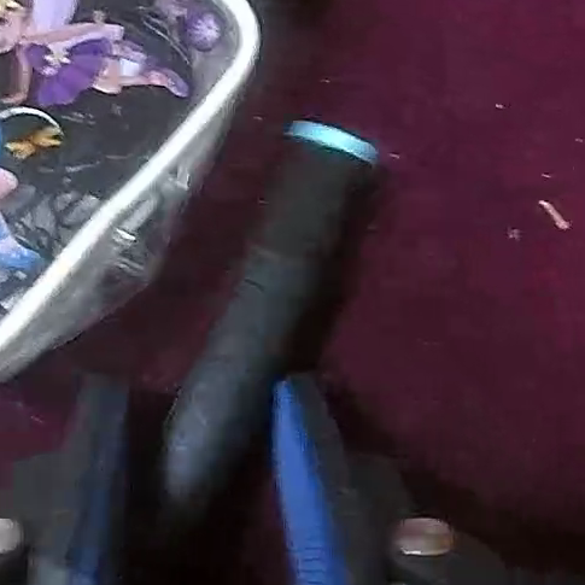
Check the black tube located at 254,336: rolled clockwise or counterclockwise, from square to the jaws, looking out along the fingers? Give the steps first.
Ends: upper 339,129; lower 163,539
Axis, lower to upper (right, down, forward): [0.36, -0.88, 0.31]
Fingers: [-0.13, -0.37, 0.92]
Result: clockwise
